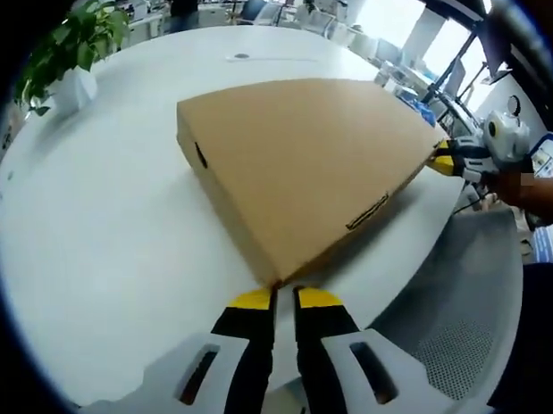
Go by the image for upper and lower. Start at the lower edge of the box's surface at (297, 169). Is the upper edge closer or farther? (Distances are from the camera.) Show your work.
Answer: Normal (right, down, forward): x=0.12, y=-0.51, z=-0.85
Result: farther
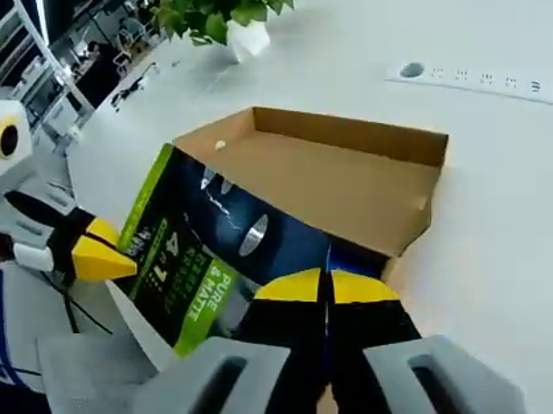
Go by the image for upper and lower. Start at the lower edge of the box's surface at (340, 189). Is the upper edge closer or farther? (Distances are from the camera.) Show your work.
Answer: Normal (right, down, forward): x=-0.14, y=-0.82, z=-0.56
Result: farther
